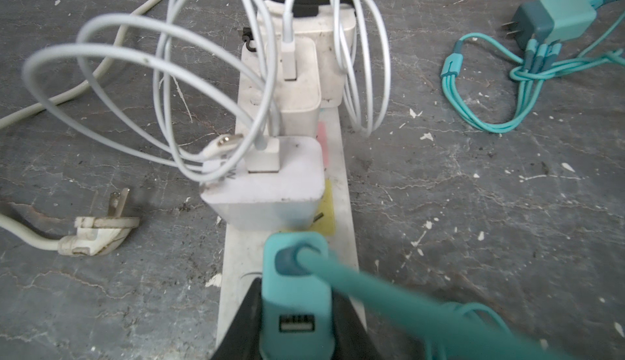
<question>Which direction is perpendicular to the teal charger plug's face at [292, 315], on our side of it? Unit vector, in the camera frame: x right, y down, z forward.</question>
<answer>x=0.03, y=-0.23, z=-0.97</answer>
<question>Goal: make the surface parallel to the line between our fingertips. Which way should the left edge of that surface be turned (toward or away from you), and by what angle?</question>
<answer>turn it toward me by 2°</answer>
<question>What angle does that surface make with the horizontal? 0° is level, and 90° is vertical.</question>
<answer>8°</answer>
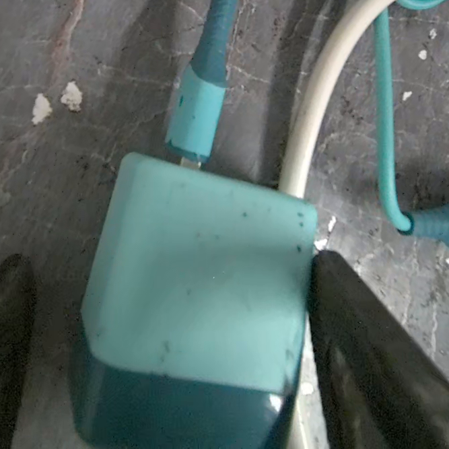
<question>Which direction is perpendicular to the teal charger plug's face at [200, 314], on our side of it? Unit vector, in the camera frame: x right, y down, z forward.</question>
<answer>x=0.37, y=0.19, z=-0.91</answer>
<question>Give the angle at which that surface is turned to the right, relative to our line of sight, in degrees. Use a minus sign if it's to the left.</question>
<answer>20</answer>
